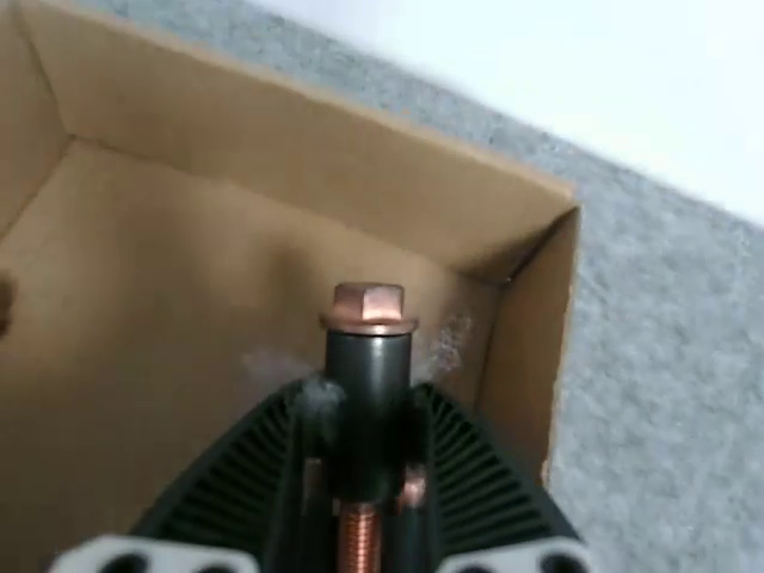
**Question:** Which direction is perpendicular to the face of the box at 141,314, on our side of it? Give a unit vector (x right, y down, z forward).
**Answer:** [0.16, -0.42, -0.89]

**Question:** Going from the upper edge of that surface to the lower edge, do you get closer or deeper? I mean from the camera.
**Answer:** closer

